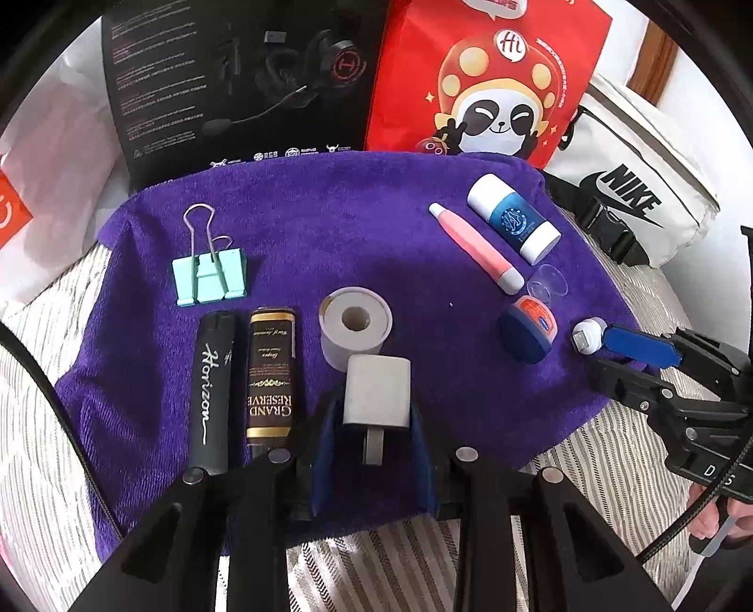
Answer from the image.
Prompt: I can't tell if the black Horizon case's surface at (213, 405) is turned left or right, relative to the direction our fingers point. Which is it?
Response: right

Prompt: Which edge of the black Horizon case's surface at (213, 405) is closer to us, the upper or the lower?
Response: lower

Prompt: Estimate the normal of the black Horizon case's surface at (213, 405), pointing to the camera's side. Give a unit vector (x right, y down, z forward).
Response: (0.20, -0.52, -0.83)

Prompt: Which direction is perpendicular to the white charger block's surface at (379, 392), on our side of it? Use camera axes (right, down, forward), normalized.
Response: (0.08, -0.51, -0.86)

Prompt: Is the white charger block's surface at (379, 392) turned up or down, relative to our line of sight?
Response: up

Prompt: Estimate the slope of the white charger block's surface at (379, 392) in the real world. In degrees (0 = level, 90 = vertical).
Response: 4 degrees

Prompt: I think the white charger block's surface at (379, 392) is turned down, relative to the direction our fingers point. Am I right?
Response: no

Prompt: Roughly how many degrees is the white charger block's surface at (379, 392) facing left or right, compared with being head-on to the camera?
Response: 6 degrees right

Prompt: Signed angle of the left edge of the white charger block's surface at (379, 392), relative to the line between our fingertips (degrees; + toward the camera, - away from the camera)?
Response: 3

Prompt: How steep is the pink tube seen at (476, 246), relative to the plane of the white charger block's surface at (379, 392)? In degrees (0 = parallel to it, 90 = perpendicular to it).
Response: 0 degrees

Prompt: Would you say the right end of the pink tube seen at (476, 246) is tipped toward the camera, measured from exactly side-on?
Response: yes

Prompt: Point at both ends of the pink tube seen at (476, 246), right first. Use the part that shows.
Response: (519, 291) and (430, 205)

